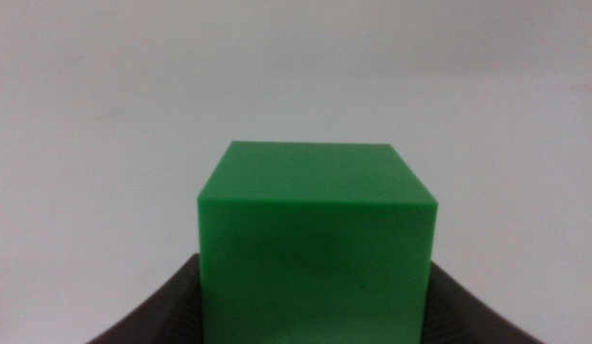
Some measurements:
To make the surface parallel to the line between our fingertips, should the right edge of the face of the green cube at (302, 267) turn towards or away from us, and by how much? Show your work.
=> Normal (right, down, forward): x=0.02, y=0.23, z=-0.97
Line between the fingertips: x=1.00, y=0.01, z=0.02
Result: 0°
